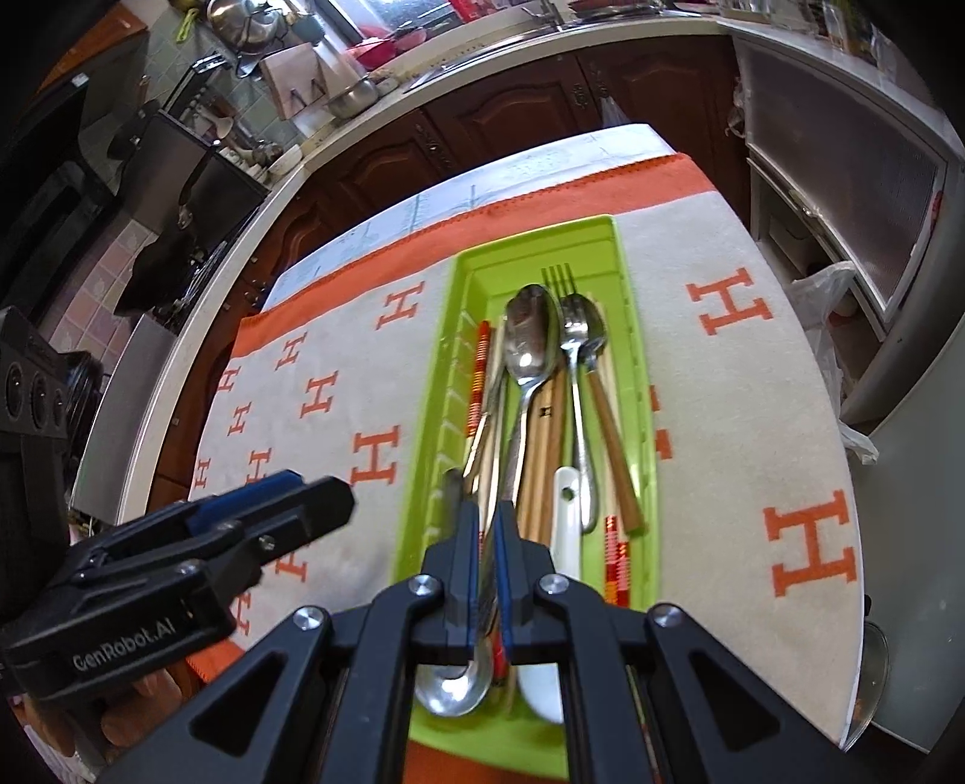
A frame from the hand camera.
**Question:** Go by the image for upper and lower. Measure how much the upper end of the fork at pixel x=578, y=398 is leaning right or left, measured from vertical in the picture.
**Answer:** 5° left

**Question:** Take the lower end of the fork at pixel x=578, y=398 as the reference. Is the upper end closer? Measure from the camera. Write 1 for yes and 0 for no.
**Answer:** 0

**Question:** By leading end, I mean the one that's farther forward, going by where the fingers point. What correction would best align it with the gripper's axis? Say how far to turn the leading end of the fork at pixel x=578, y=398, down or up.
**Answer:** Turn it 56° down

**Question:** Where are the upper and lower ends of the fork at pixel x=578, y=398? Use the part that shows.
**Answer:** x=563, y=264 and x=585, y=533

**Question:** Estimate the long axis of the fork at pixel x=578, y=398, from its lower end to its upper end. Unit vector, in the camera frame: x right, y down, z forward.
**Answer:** [0.01, -0.92, 0.38]

